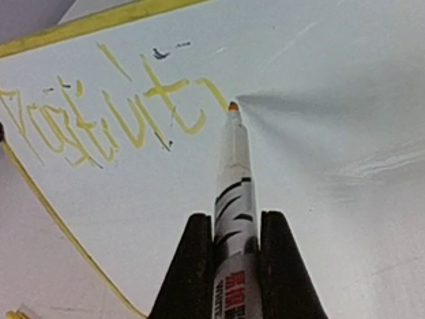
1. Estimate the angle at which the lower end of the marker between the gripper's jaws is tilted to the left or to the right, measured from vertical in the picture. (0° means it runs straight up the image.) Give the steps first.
Ends: lower column 236, row 318; upper column 236, row 102
Result: 0°.
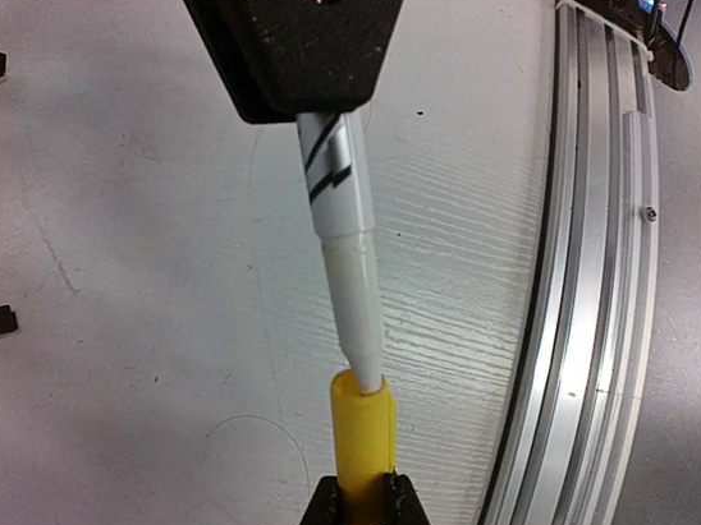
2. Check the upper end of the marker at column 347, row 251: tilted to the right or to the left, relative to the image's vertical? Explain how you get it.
Ends: upper column 325, row 110; lower column 371, row 393
Result: To the left.
